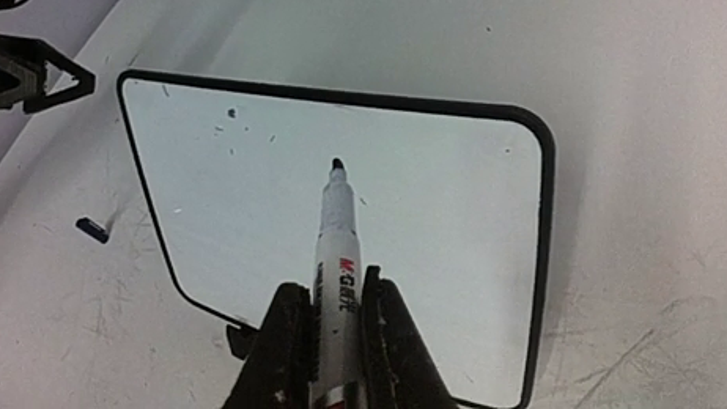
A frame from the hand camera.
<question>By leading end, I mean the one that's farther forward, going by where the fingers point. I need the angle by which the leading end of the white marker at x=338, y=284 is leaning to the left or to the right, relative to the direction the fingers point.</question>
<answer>right by 1 degree</answer>
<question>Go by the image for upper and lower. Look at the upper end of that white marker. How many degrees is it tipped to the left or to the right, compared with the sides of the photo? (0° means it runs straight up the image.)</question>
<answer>0 degrees</answer>
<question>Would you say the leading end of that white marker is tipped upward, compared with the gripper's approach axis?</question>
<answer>nope</answer>
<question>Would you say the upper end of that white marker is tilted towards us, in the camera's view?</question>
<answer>nope</answer>
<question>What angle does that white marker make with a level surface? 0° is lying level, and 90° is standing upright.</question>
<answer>27 degrees</answer>
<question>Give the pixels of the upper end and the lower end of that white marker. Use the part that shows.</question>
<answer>x=339, y=159 and x=337, y=408</answer>
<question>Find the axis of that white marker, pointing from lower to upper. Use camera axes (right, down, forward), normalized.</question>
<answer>(-0.04, -0.53, 0.84)</answer>
